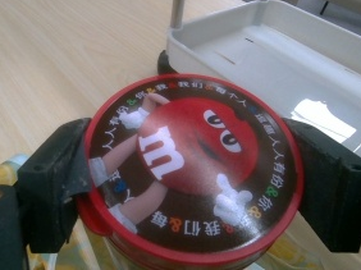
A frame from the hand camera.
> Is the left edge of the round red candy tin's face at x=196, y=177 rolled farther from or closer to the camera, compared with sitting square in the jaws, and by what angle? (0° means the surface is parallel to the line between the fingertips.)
2 deg closer
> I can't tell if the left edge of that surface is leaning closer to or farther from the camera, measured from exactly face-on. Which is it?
closer
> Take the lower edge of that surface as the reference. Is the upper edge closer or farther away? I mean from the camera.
farther away
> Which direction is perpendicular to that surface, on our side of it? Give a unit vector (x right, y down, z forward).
[0.11, -0.55, -0.83]
